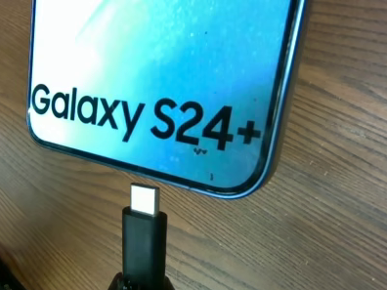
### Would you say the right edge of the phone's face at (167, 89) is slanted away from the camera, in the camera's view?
no

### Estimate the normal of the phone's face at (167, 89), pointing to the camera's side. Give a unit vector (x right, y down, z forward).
(-0.44, 0.03, -0.90)

